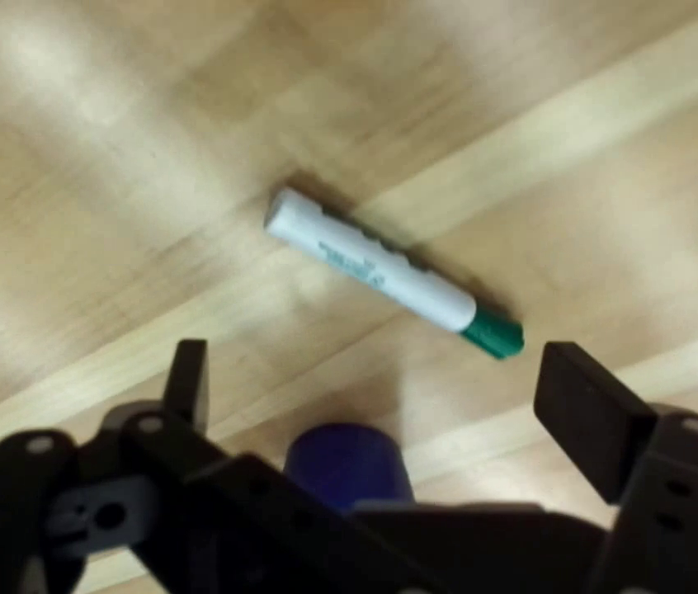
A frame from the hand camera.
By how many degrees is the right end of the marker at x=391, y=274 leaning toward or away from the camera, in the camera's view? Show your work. Ends: right x=522, y=349; left x=269, y=204
Axis, left to right (right, down, forward): x=0.81, y=0.45, z=0.38
Result: away by 26°
